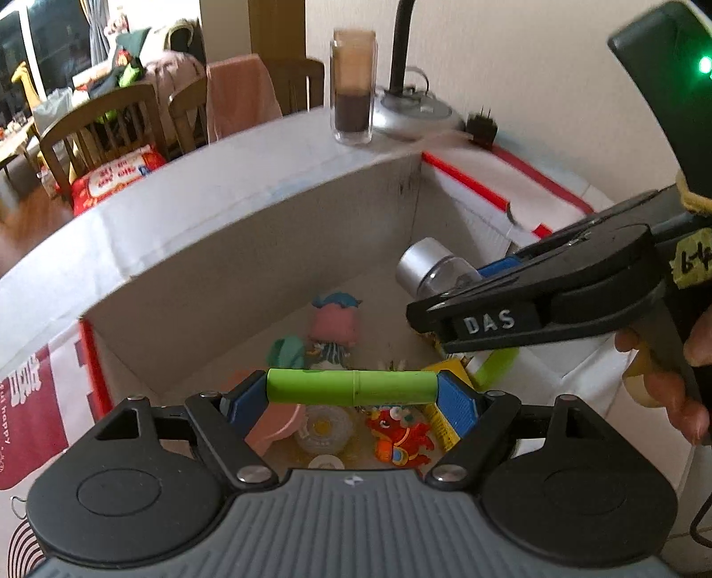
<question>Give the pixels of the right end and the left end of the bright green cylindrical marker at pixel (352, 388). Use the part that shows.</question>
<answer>(437, 388) and (267, 384)</answer>
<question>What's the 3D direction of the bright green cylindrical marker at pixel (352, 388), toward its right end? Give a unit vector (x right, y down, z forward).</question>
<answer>(1.00, 0.02, 0.01)</answer>
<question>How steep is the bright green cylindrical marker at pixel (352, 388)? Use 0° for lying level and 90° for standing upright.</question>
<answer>1 degree</answer>
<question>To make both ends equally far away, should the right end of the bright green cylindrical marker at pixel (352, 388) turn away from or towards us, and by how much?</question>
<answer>0 degrees</answer>
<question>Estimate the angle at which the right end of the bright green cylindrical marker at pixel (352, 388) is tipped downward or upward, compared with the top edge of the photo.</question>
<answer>Down by 1 degree</answer>
